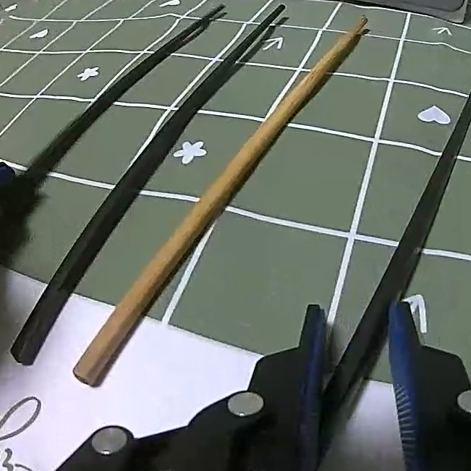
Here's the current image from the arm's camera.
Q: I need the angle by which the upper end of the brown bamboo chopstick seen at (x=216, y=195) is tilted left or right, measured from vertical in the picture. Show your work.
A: Ends: upper (x=369, y=21); lower (x=83, y=382)
Result: right by 38 deg
